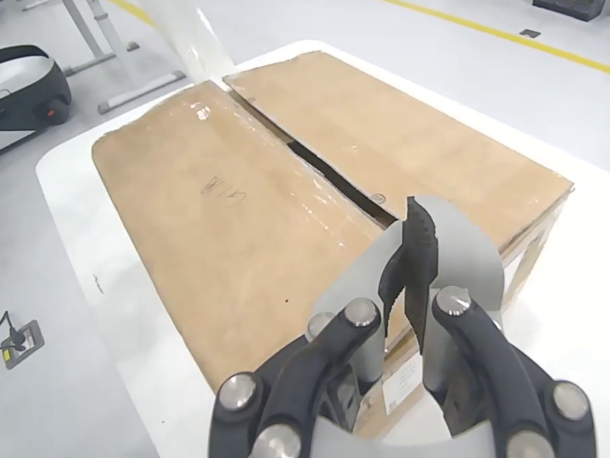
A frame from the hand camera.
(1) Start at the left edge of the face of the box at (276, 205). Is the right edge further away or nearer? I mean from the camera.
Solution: Nearer.
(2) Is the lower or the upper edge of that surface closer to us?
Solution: Lower.
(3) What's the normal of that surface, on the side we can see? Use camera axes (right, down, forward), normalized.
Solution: (-0.27, -0.60, -0.75)
